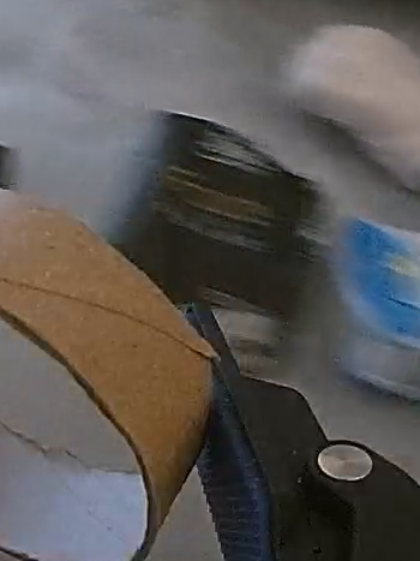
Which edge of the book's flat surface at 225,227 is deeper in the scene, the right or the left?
Right.
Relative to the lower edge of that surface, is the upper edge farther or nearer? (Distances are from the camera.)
Farther.
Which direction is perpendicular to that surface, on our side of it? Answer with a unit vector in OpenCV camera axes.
[0.21, -0.58, -0.78]
